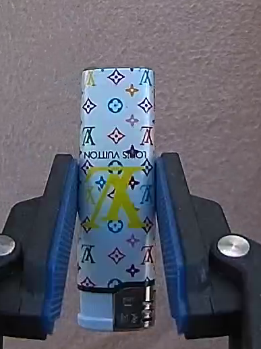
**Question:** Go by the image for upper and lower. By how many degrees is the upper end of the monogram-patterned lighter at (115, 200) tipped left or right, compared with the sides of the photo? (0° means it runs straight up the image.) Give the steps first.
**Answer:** Ends: upper (114, 67); lower (117, 331)
Result: Left by 1 degree

